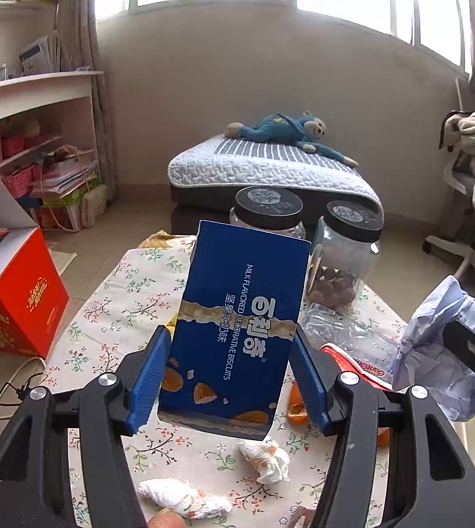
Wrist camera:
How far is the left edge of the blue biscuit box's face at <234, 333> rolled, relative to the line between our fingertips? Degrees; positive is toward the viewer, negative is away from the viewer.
-3

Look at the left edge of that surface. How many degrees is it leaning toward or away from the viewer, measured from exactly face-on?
1 degree away from the viewer

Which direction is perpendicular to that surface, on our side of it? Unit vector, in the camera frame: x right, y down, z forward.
(-0.01, -0.21, -0.98)

